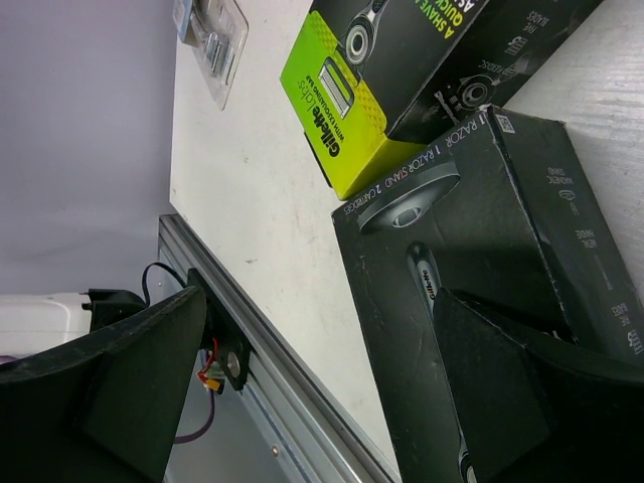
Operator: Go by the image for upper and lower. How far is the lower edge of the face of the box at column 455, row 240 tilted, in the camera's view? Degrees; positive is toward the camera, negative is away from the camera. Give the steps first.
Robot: Normal (right, down, forward): (-0.82, 0.07, -0.57)
Result: -5
